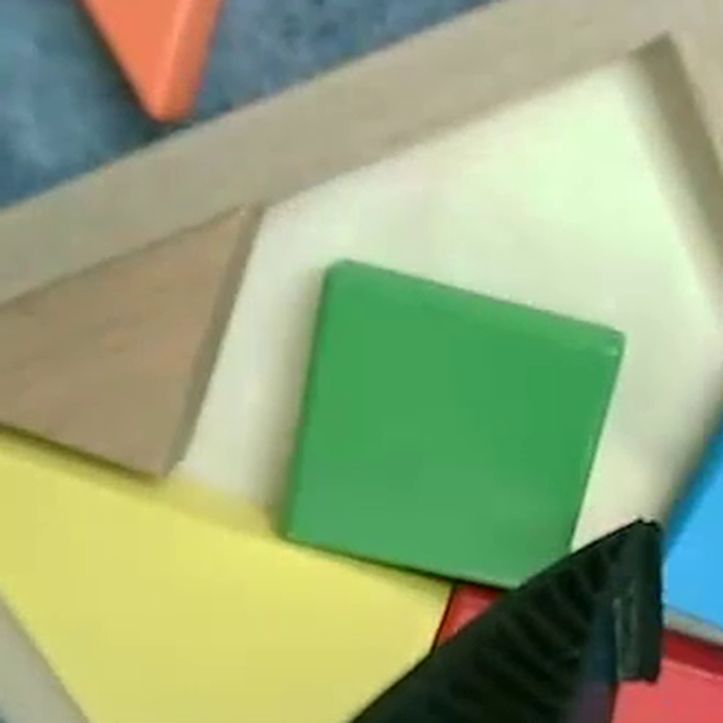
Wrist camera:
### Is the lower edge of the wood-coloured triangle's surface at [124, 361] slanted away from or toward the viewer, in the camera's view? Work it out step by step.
Normal (right, down, forward): x=-0.26, y=0.26, z=-0.93
Result: Away.

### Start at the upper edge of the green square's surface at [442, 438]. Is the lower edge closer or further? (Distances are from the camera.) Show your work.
Normal (right, down, forward): x=-0.25, y=0.29, z=-0.92
Result: Further.

